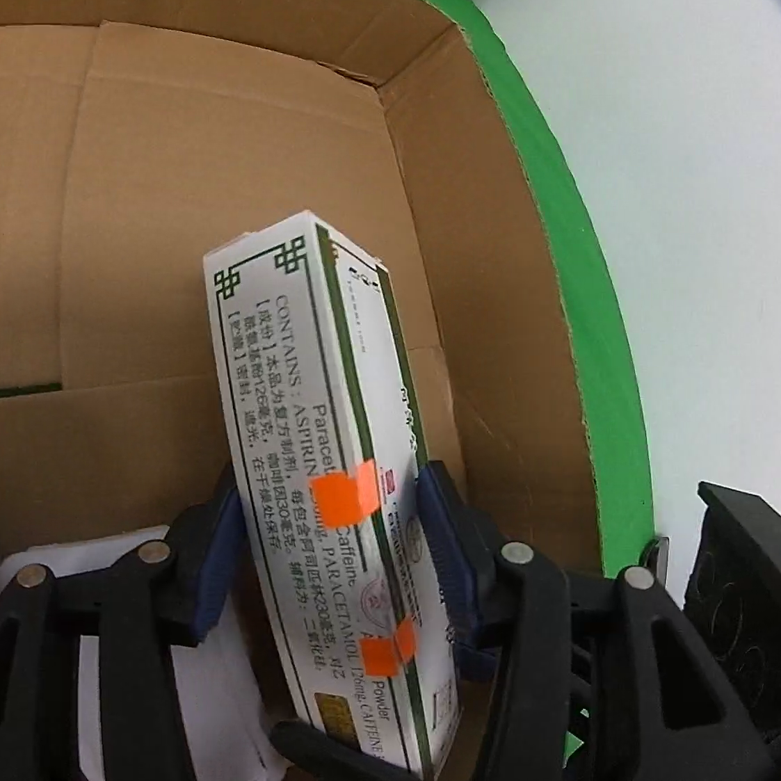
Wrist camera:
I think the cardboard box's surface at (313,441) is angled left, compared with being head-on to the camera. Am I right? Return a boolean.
true

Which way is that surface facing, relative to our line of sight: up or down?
down

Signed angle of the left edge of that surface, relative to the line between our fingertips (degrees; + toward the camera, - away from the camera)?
-27

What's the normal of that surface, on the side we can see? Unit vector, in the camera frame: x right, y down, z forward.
[-0.31, 0.09, -0.95]

